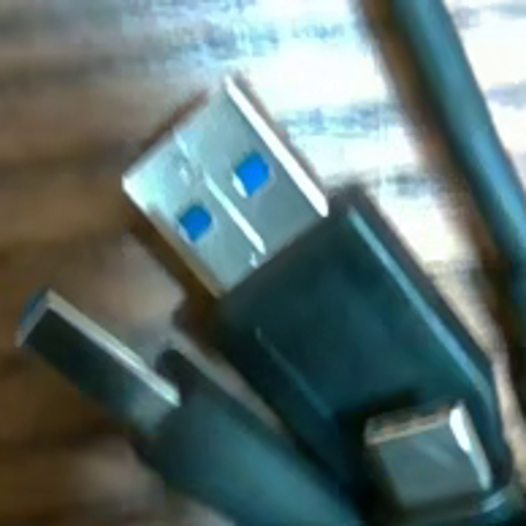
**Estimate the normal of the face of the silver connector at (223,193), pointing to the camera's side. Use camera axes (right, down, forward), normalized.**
(0.11, 0.00, -0.99)

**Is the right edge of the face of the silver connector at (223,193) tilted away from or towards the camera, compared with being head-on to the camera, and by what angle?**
4° away

